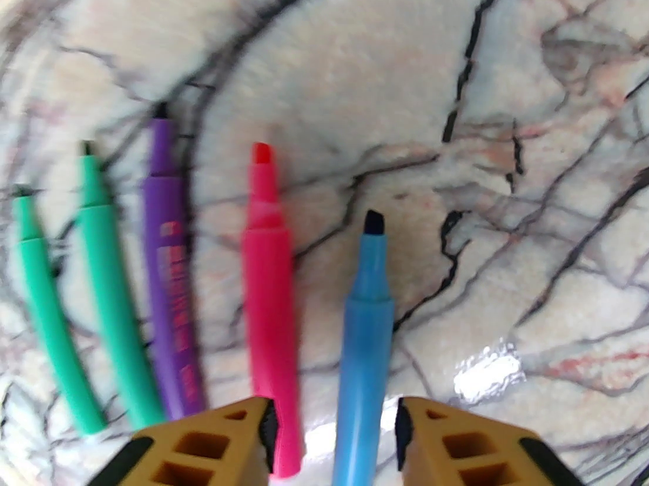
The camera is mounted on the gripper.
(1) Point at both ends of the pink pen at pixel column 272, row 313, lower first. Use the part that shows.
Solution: column 294, row 477 and column 260, row 142
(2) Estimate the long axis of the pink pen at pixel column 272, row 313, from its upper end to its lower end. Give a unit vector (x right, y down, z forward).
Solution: x=0.06, y=0.99, z=0.11
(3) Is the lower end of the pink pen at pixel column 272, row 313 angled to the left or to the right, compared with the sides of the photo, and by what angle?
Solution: Right by 6°.
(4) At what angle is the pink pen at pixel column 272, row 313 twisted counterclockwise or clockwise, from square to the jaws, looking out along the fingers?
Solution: CCW by 3°.
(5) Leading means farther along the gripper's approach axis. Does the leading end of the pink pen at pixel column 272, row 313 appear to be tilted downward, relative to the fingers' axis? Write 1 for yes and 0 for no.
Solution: 0
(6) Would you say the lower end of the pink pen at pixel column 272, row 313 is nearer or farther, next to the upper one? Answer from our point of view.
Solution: Farther.
